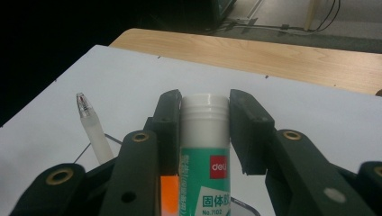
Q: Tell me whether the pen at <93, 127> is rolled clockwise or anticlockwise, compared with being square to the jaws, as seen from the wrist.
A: anticlockwise
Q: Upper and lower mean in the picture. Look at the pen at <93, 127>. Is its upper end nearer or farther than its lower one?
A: nearer
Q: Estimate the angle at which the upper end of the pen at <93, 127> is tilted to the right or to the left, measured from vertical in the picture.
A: 23° left
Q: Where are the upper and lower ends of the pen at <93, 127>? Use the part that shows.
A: <78, 93> and <107, 161>
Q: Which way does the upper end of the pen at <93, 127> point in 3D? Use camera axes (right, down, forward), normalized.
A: x=-0.23, y=-0.92, z=-0.31
